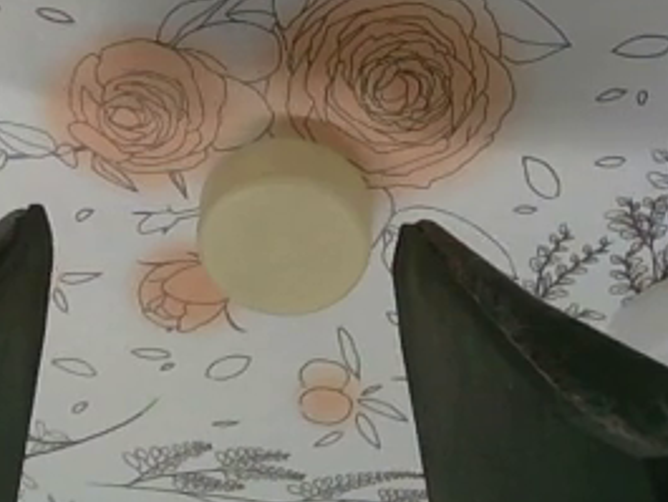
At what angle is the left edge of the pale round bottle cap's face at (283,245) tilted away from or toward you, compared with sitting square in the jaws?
4° away from me
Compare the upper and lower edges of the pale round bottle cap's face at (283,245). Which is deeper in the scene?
The lower edge
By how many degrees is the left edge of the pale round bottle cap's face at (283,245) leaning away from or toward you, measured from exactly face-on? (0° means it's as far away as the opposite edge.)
3° away from me
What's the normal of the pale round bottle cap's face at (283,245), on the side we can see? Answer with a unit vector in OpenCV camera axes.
x=0.01, y=0.59, z=-0.81
